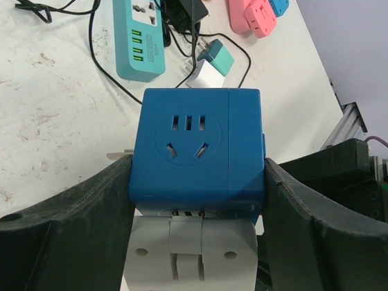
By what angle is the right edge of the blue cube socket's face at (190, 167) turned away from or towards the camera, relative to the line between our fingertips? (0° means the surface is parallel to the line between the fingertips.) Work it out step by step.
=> Normal (right, down, forward): x=-0.08, y=-0.45, z=-0.89
Line between the fingertips: x=1.00, y=0.01, z=-0.06
Result: 2 degrees towards
